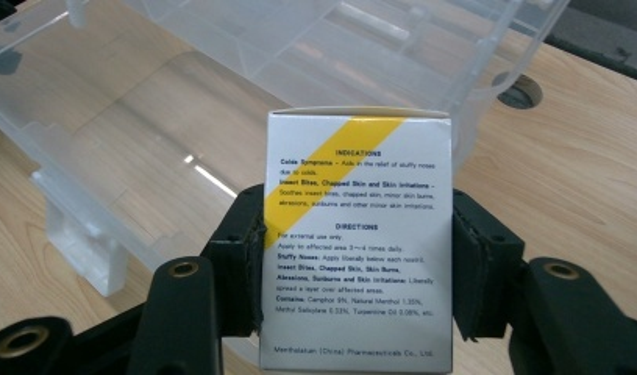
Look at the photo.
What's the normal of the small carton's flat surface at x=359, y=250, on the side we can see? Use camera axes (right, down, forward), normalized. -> (-0.02, -0.11, -0.99)
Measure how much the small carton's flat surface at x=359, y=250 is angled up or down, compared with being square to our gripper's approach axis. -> up by 23°
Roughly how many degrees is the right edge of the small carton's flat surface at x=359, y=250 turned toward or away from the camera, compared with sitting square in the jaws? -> toward the camera by 2°
